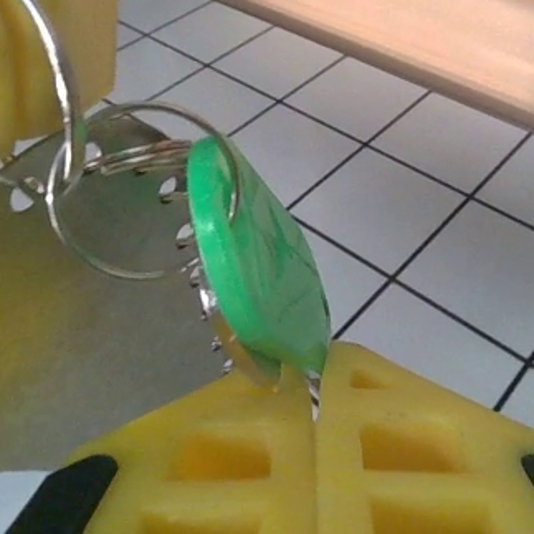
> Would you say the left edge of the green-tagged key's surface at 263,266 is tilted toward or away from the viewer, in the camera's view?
Toward.
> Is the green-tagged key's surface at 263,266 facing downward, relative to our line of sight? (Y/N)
N
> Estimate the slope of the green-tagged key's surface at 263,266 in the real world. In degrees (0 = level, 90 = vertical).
66 degrees.
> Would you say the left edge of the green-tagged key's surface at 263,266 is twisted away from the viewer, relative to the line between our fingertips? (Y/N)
N
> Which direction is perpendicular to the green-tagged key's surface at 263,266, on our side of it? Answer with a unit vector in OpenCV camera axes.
[0.87, -0.28, -0.41]
